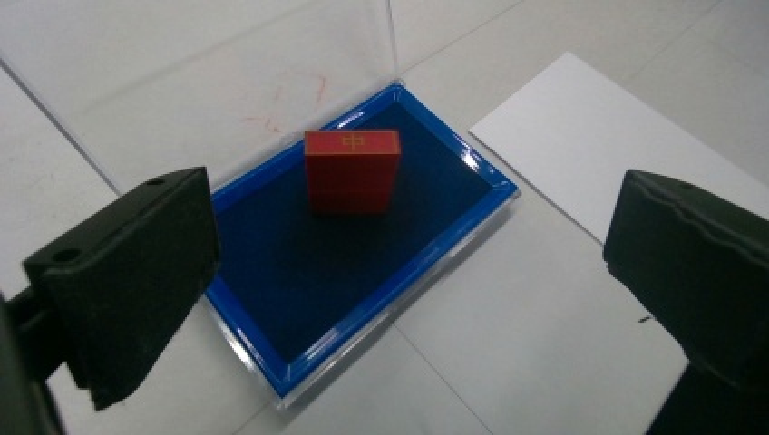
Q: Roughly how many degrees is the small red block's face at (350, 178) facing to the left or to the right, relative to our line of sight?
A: 3 degrees right
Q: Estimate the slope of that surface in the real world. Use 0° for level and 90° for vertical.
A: 88 degrees
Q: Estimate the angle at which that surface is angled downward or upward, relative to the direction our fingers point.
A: 44 degrees down
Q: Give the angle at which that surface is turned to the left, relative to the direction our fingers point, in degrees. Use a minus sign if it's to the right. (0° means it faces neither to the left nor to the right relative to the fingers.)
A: -6
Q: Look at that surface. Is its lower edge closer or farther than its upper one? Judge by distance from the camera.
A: farther
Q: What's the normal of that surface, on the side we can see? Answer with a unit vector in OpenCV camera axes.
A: (0.08, 0.88, -0.47)
